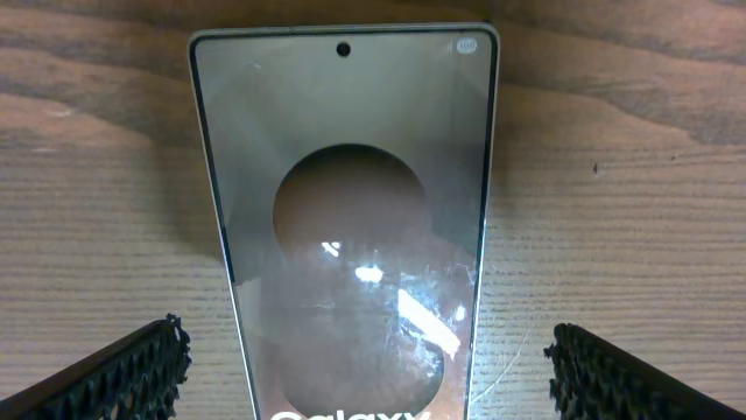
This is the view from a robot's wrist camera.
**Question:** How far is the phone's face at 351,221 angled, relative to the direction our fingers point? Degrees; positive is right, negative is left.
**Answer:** 2

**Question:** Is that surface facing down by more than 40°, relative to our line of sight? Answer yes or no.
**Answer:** no

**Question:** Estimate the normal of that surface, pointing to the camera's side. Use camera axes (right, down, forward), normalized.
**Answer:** x=0.03, y=0.35, z=-0.94

